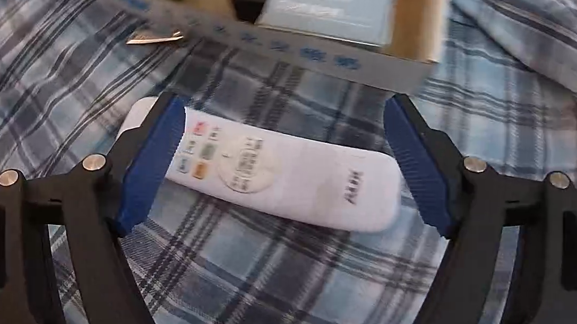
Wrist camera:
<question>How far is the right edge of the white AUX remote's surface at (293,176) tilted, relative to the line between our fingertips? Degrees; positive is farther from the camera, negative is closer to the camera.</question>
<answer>-5</answer>
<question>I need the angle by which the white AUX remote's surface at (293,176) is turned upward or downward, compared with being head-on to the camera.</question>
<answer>12 deg up</answer>
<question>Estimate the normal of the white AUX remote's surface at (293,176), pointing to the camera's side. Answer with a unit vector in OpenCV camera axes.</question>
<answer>[-0.06, -0.24, -0.97]</answer>
